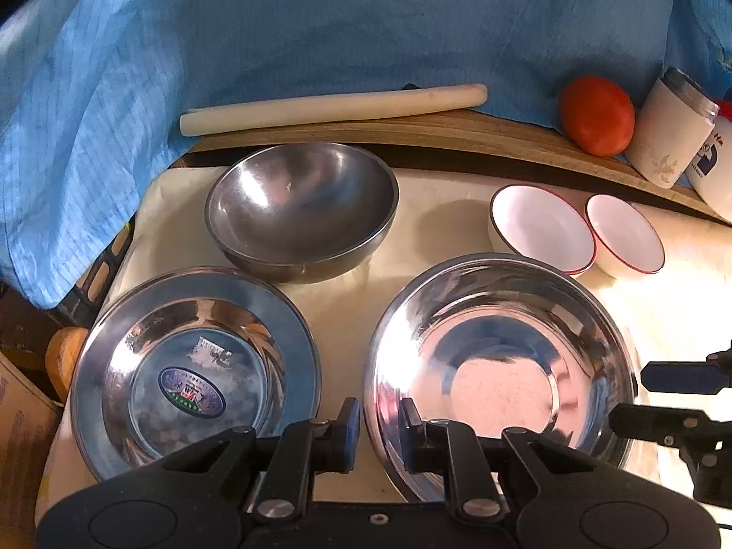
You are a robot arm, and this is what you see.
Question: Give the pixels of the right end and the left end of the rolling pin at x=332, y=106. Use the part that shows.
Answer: x=487, y=106 and x=181, y=135

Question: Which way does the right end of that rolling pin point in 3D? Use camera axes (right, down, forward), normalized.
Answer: [0.99, -0.12, 0.10]

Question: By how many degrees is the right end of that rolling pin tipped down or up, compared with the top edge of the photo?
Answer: up by 5°

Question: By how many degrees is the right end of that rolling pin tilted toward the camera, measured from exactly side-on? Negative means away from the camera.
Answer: -3

